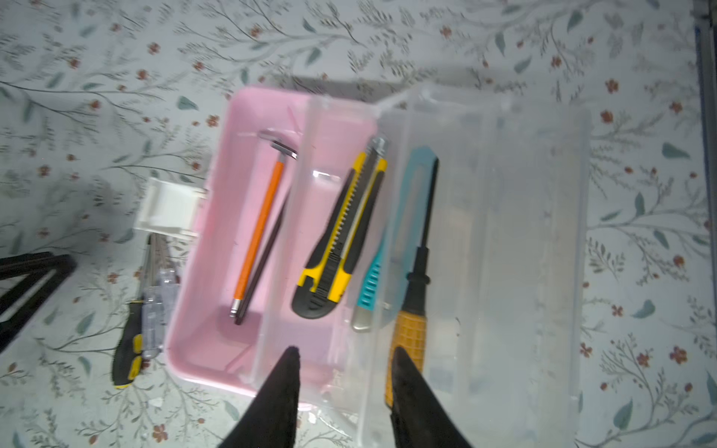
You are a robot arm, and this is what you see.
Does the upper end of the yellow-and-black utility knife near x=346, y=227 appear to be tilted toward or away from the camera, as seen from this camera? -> Away.
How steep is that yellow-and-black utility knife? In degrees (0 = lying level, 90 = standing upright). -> 3 deg.
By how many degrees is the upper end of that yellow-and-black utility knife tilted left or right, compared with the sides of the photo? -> Right by 22 deg.
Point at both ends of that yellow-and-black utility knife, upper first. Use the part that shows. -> x=382, y=137 and x=309, y=320
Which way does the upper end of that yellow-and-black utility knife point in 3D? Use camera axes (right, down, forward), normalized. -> (0.38, -0.91, 0.18)
